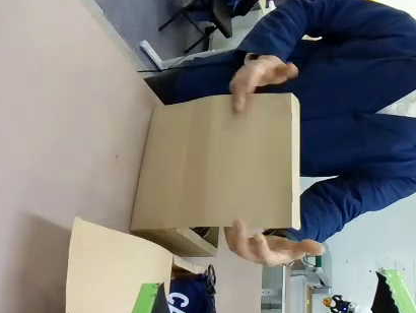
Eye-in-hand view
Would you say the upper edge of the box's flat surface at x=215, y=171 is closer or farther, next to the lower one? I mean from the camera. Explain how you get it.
Normal (right, down, forward): (-0.42, -0.40, -0.81)
Result: Farther.
